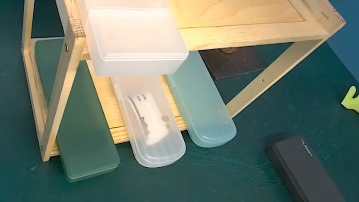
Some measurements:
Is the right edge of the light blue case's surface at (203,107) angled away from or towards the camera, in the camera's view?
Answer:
Away.
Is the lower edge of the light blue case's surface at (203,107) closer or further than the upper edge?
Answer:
Closer.
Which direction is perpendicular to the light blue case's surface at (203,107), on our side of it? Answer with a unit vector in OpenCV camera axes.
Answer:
(0.44, -0.44, -0.78)
